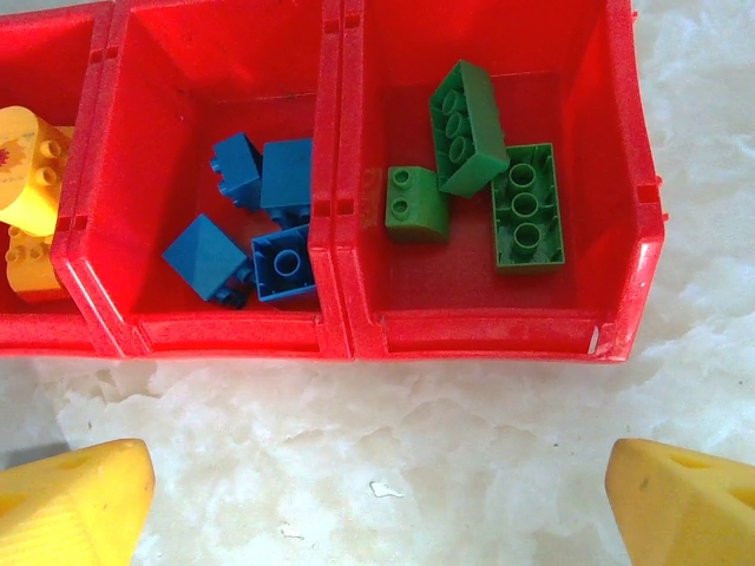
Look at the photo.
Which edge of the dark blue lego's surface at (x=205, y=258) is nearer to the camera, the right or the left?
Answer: The right edge
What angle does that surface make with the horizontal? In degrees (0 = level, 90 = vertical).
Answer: 1 degree
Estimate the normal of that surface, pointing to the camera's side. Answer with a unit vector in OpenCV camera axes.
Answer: x=-0.15, y=-0.23, z=-0.96
